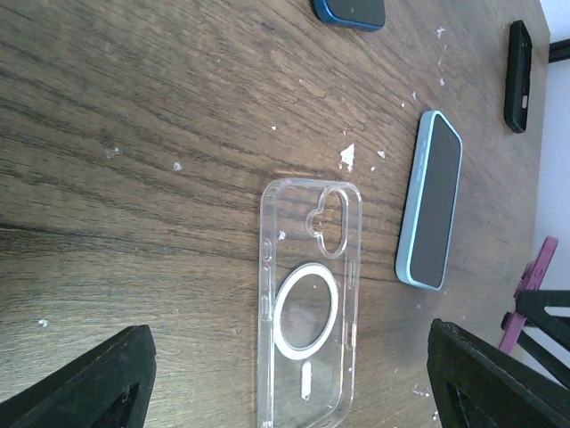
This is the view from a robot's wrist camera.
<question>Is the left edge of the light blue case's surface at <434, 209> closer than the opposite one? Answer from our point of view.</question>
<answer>yep</answer>
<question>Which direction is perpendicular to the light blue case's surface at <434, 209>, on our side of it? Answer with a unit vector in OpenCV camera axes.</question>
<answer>[0.69, 0.03, -0.72]</answer>
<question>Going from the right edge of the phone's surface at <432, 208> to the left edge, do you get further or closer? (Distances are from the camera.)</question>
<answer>closer</answer>
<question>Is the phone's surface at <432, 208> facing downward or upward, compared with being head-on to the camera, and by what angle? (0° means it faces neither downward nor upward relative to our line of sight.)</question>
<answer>3° down</answer>
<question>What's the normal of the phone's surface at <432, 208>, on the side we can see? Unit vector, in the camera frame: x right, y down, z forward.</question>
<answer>[0.69, 0.03, -0.72]</answer>
